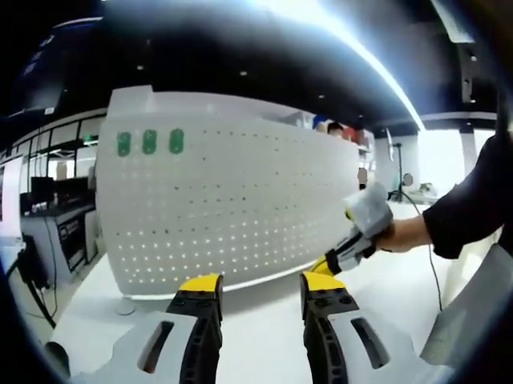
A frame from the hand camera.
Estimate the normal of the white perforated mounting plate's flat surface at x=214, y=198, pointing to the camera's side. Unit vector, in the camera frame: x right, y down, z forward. [0.43, 0.07, -0.90]
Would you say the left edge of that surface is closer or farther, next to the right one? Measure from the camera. Closer
